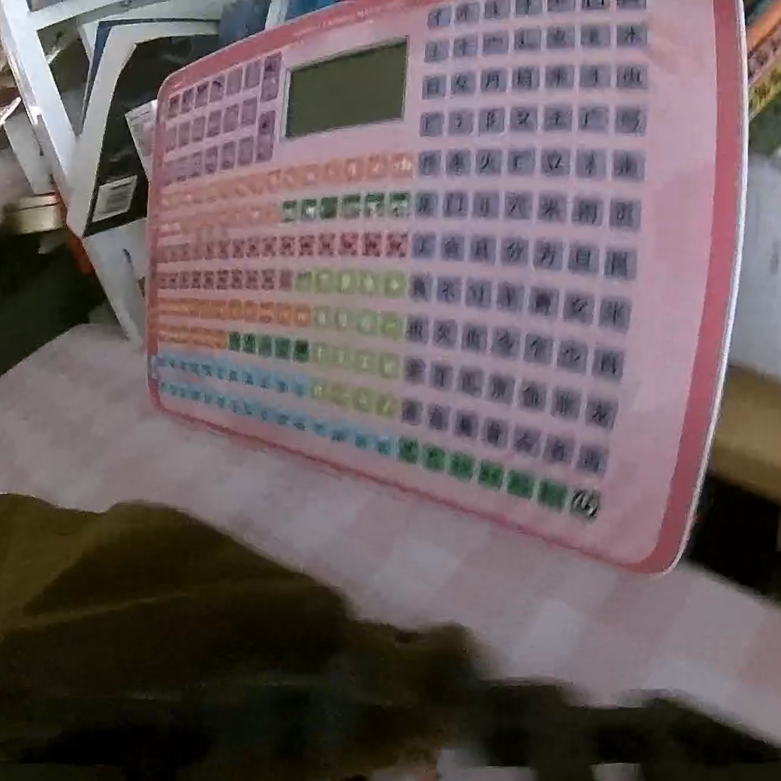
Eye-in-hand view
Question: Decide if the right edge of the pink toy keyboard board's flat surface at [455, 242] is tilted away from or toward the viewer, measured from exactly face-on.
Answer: Toward the viewer.

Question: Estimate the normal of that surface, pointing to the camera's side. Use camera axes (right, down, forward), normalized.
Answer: [-0.62, 0.12, -0.77]

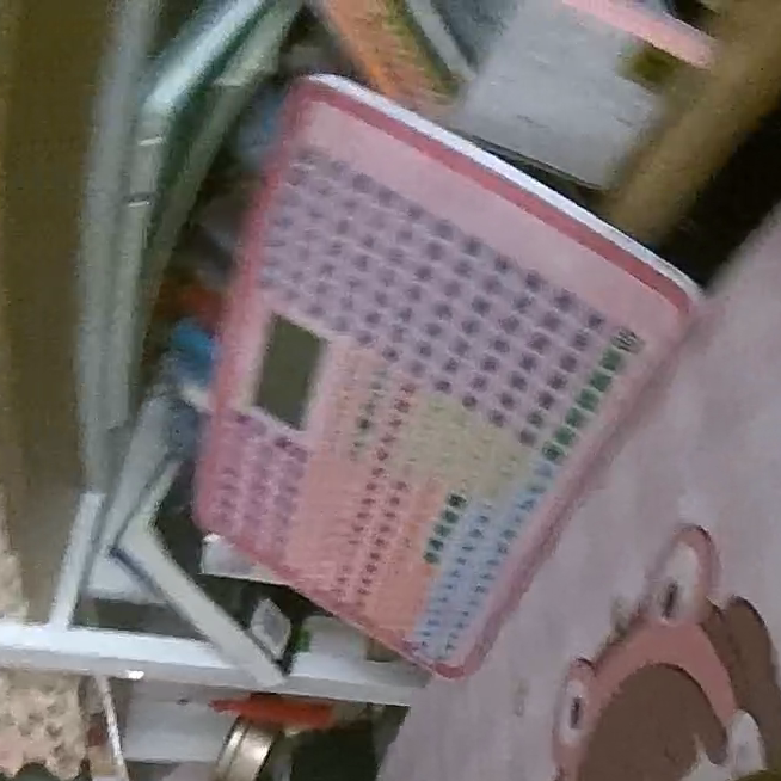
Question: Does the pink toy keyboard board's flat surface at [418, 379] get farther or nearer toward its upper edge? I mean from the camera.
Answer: Nearer.

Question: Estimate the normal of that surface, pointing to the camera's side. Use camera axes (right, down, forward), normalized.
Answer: [-0.52, 0.49, -0.70]

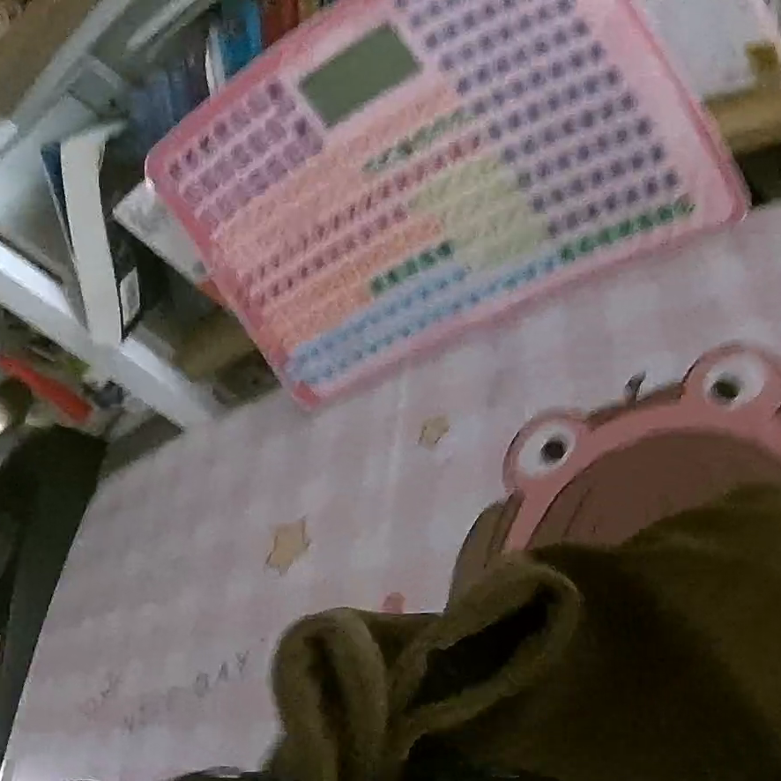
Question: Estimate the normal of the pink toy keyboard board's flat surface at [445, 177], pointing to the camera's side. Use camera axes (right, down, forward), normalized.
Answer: [-0.31, 0.36, -0.88]

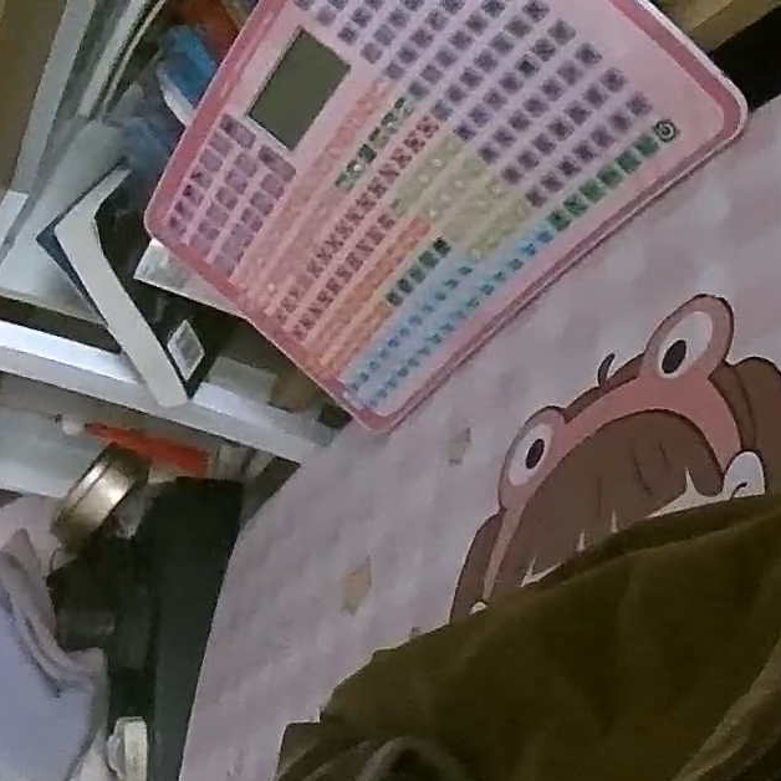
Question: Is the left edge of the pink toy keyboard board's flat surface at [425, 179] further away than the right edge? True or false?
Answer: True.

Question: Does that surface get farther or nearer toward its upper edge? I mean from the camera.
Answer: Nearer.

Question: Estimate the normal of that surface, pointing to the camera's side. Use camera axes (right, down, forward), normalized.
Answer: [-0.52, 0.51, -0.69]

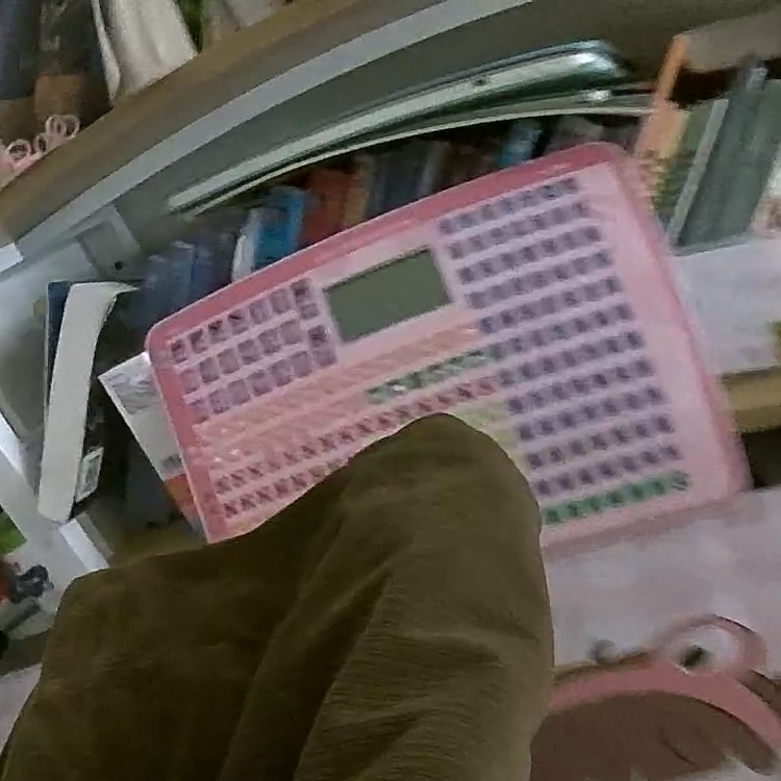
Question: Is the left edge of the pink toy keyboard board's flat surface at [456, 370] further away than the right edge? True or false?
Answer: True.

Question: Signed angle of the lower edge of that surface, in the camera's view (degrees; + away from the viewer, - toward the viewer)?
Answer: -7

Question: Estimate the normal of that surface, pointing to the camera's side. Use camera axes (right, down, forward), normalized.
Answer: [-0.29, -0.08, -0.95]

